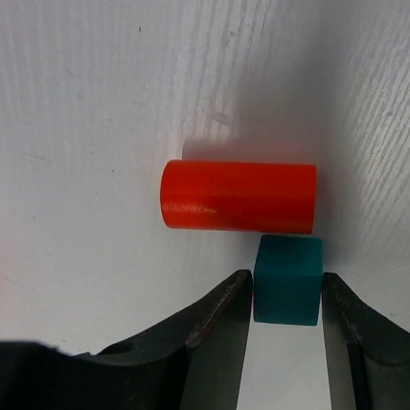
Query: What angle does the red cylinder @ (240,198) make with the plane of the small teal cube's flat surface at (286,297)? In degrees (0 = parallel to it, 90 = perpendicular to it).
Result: 0 deg
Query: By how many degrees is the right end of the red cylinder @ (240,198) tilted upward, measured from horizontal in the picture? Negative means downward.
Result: -3
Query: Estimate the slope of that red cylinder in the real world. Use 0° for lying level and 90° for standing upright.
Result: 1 deg
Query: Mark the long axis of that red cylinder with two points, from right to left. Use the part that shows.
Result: (315,202) and (160,195)
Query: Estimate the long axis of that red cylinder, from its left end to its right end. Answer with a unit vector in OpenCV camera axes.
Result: [0.98, 0.04, -0.21]
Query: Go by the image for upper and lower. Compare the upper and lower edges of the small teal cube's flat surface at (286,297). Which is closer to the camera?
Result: the upper edge
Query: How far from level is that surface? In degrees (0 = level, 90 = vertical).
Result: 2 deg
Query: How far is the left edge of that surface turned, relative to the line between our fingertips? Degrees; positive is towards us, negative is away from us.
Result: 1
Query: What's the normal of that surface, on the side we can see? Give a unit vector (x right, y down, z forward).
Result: [-0.21, 0.48, -0.85]
